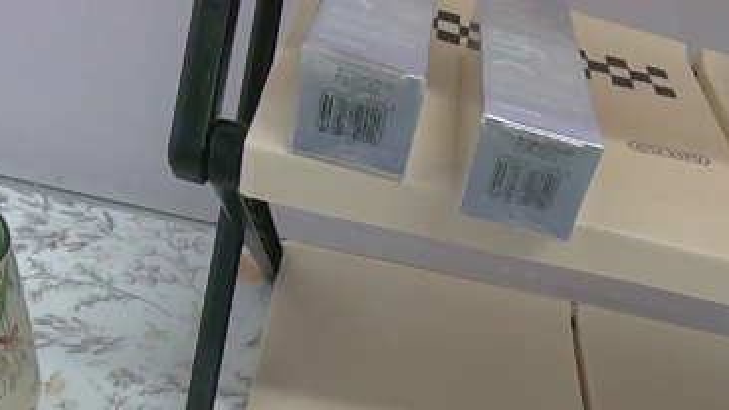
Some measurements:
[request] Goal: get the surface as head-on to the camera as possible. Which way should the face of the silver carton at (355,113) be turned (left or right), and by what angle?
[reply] Turn it 6 degrees right
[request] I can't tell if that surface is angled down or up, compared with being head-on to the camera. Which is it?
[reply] Down
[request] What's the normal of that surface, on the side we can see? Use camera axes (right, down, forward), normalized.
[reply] [-0.09, 0.54, -0.84]
